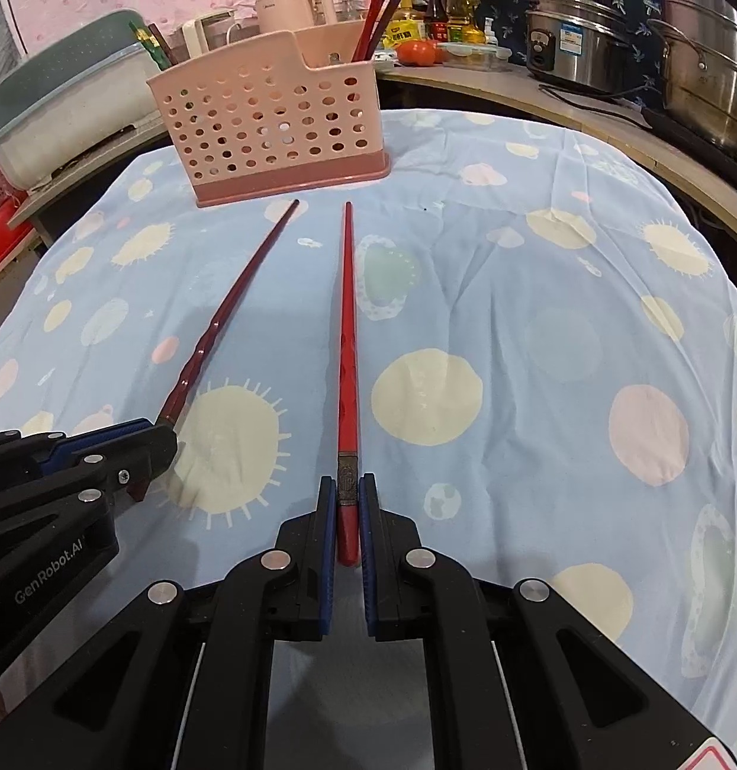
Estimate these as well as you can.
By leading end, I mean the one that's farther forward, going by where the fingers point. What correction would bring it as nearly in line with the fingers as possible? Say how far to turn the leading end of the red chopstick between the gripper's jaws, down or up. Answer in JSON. {"turn": "down", "degrees": 40}
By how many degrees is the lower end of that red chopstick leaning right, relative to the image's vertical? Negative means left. 0
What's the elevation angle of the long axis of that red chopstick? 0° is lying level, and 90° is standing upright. 4°
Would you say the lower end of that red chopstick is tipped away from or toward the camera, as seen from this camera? Toward
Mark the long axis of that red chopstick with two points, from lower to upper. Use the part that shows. 348,566 and 348,202
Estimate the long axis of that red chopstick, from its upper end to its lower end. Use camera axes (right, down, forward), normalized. [0.03, 0.79, -0.61]
